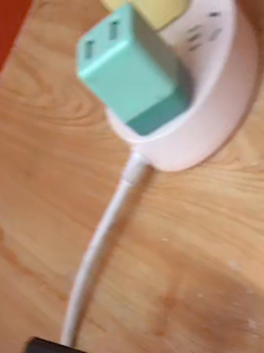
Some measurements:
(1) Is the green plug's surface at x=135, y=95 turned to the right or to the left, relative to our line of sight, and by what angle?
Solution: 1 deg to the left
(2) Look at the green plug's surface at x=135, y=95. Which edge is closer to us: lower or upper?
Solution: the upper edge
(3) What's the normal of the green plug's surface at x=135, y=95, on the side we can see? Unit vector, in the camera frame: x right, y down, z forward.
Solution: [-0.02, 0.74, -0.67]
